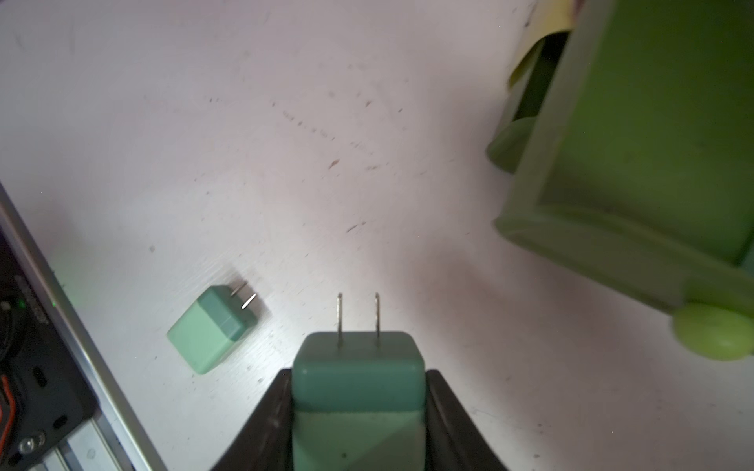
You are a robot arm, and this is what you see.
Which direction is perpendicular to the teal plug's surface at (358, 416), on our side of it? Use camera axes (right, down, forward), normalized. x=0.04, y=-0.02, z=-1.00
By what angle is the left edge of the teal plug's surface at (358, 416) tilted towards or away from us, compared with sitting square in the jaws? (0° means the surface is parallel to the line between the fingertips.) 0 degrees
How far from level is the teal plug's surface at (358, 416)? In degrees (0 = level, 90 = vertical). 8 degrees
